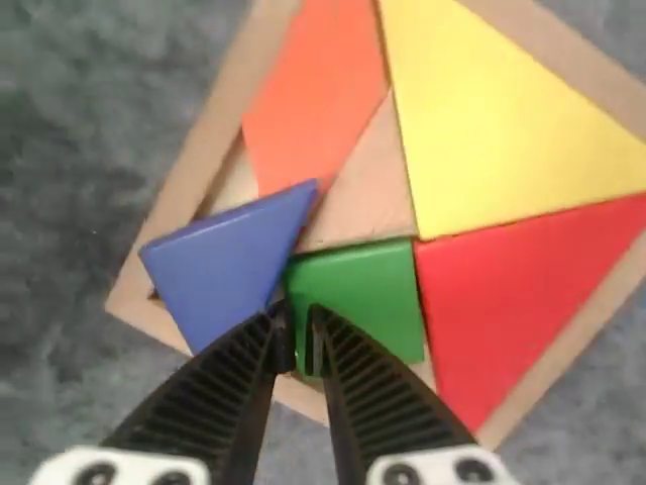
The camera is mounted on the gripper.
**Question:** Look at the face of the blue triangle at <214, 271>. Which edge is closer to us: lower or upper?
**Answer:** upper

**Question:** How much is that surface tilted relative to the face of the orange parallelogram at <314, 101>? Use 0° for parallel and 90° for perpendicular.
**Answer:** 4 deg

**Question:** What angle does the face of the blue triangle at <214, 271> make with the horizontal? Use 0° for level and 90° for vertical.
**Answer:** 6 deg

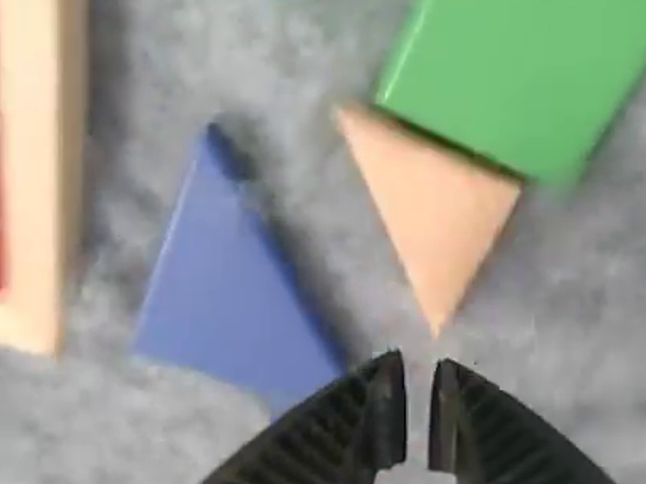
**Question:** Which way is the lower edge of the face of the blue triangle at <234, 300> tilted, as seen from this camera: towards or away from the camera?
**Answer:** away

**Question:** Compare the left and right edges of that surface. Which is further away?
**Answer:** left

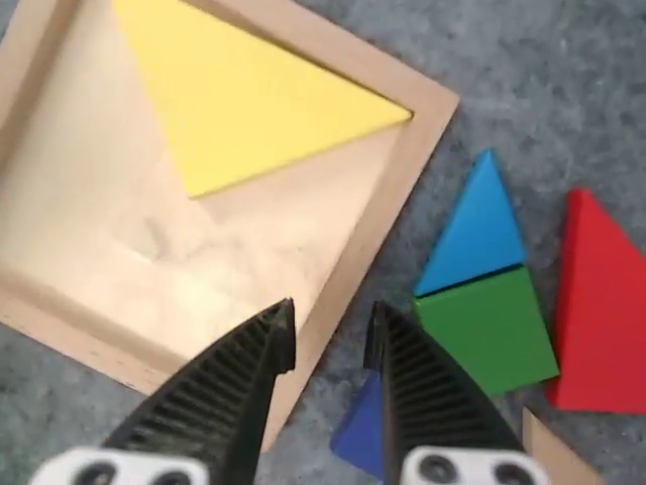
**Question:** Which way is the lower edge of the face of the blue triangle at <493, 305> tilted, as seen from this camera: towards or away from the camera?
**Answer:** away

